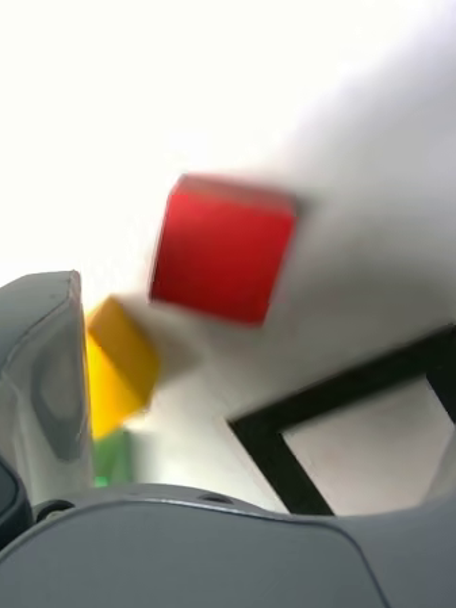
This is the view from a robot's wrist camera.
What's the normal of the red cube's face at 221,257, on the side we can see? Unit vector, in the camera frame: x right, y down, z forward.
[-0.05, 0.37, -0.93]

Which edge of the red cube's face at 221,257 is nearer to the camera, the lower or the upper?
Upper.

